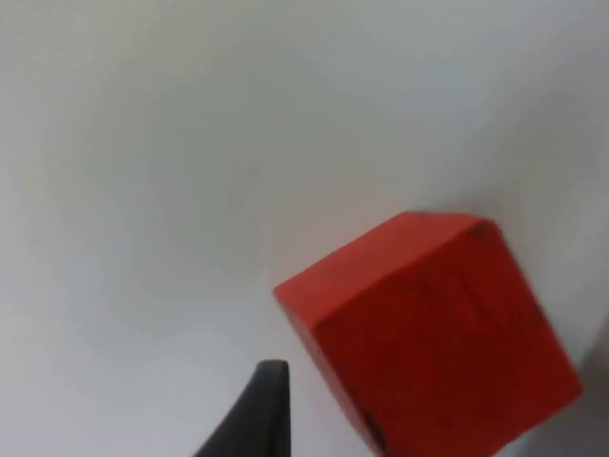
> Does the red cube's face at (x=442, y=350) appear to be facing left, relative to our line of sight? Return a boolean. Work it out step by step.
Normal (right, down, forward): [0.22, 0.02, -0.98]
Result: false
